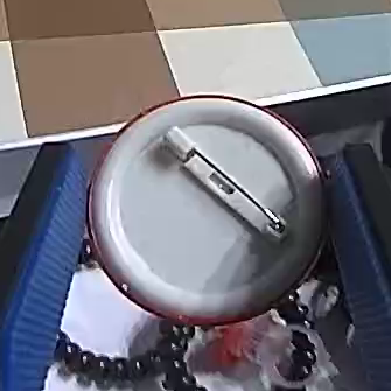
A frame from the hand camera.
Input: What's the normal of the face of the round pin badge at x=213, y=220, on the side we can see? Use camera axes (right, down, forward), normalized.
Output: (0.01, -0.34, -0.94)
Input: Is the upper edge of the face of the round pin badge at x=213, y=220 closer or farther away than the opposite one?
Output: Farther away.
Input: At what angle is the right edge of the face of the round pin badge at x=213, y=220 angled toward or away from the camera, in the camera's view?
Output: 2 deg away.
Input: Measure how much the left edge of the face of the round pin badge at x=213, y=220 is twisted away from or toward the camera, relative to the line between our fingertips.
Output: 1 deg toward.
